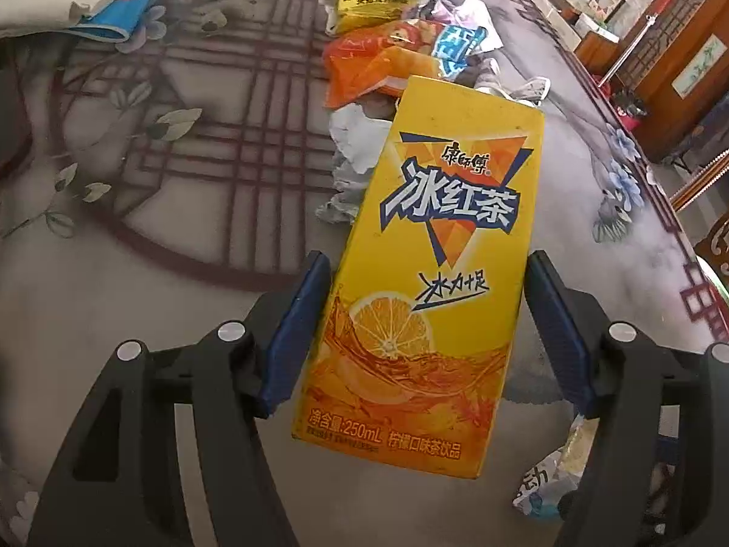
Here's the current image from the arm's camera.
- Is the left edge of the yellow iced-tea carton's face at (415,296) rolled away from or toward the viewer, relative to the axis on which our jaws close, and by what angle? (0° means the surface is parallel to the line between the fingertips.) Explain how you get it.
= Normal (right, down, forward): [-0.06, -0.20, -0.98]
Line between the fingertips: [0.99, 0.03, -0.15]
Result: toward by 5 degrees
